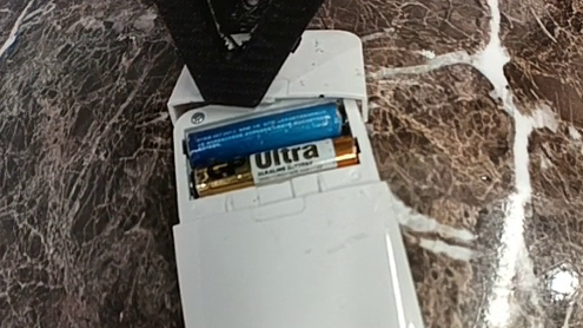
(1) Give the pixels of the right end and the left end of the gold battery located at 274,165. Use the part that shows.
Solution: 357,148 and 191,184
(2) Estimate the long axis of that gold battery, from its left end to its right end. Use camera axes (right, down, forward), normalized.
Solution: [0.98, -0.21, -0.03]
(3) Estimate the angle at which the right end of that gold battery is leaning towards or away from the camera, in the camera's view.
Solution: 5° towards the camera
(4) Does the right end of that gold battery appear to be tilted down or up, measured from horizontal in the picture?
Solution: up
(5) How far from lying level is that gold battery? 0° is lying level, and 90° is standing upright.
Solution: 0°
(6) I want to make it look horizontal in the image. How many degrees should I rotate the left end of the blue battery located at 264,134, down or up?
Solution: turn it 13° up
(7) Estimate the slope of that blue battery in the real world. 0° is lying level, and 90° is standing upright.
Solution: 1°
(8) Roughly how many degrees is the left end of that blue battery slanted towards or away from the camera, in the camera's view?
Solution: 5° away from the camera
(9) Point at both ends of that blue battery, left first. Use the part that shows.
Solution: 187,154 and 342,117
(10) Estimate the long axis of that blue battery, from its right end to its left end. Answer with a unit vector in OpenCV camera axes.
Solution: [-0.97, 0.22, 0.03]
